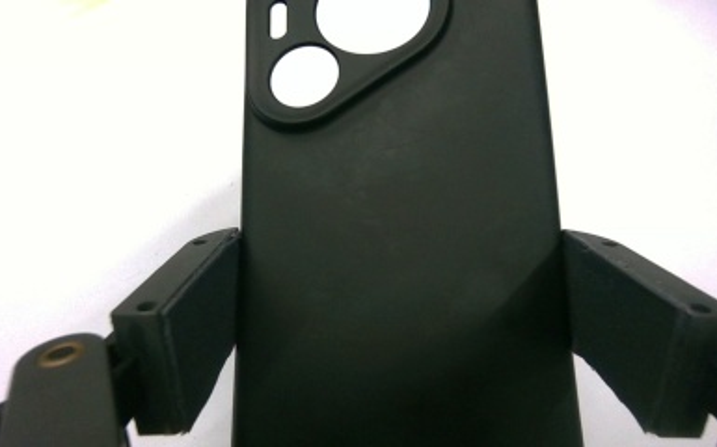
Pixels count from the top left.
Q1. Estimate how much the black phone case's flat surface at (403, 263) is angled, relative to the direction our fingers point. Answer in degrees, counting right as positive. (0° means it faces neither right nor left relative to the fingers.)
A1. -7

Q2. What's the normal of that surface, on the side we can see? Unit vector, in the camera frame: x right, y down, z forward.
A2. (-0.12, -0.16, -0.98)

